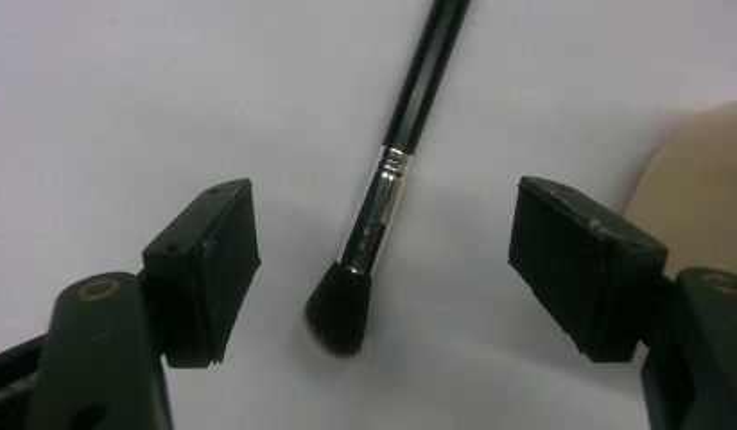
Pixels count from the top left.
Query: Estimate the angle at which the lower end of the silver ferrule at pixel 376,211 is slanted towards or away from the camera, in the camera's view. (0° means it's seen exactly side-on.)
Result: Away from the camera by 4°.
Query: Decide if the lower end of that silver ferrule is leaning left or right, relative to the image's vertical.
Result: Left.
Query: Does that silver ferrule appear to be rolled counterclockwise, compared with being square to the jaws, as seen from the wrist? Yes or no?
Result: No.
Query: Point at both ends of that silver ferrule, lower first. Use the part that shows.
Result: 353,271 and 399,150
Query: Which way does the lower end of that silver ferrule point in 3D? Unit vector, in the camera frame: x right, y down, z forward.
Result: x=-0.35, y=0.93, z=0.09
